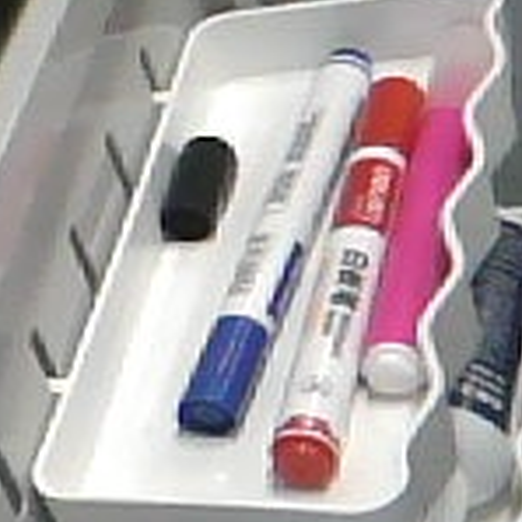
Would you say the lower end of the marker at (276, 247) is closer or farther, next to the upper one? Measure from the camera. closer
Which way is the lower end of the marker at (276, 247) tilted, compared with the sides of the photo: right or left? left
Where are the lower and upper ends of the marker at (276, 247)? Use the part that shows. (201, 435) and (355, 49)
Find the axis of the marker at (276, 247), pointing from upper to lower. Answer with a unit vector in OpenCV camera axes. (-0.23, 0.66, -0.72)
